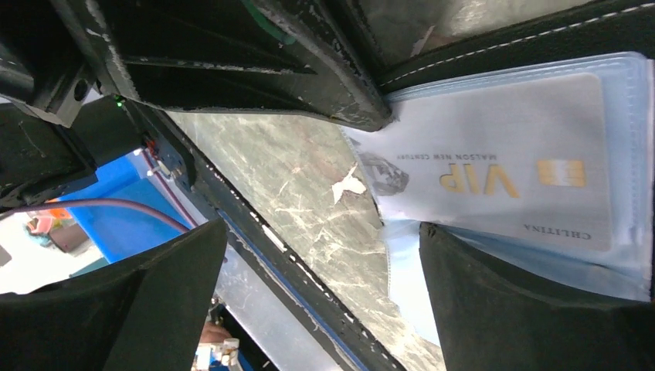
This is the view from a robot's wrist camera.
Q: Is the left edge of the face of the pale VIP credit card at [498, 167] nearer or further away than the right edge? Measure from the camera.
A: further away
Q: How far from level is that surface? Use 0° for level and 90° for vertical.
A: 2°
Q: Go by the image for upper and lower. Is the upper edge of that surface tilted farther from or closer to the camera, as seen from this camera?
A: closer
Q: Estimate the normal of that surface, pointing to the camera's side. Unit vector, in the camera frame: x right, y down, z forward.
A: x=-0.65, y=0.55, z=-0.52
